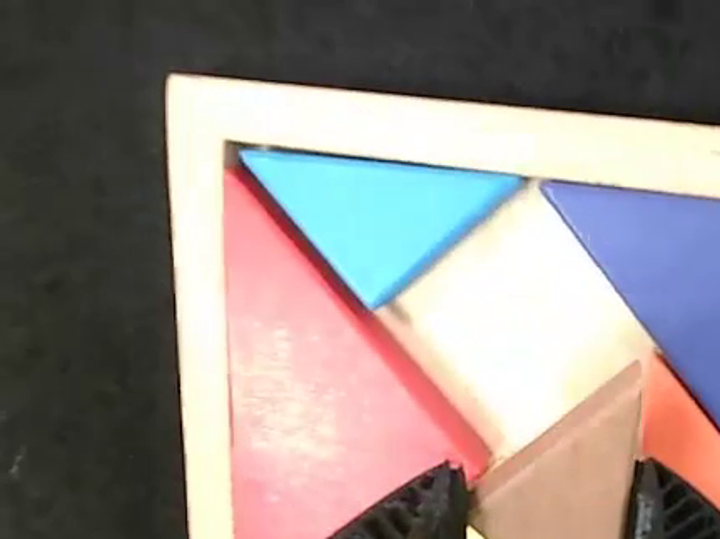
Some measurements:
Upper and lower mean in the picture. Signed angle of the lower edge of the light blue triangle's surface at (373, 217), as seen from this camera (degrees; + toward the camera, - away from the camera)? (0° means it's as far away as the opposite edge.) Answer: -3
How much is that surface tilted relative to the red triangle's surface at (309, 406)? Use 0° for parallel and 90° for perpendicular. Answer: 3 deg
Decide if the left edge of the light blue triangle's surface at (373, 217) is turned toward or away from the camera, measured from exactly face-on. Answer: away
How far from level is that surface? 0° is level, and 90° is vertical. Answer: 1 deg
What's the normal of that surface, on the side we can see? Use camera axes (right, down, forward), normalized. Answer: [-0.33, 0.11, -0.94]
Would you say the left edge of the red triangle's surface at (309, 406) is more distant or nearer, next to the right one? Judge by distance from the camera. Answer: more distant
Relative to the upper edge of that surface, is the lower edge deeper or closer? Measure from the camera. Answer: deeper
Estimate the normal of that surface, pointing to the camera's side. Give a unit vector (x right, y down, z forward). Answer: [-0.37, 0.14, -0.92]
